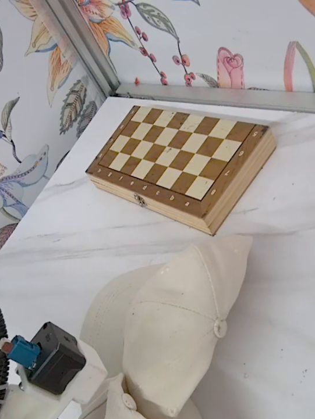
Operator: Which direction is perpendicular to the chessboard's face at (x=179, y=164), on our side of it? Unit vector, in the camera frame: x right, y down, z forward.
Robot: [-0.48, -0.60, -0.64]
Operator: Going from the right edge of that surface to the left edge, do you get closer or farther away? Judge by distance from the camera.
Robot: farther away
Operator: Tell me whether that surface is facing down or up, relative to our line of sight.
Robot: up
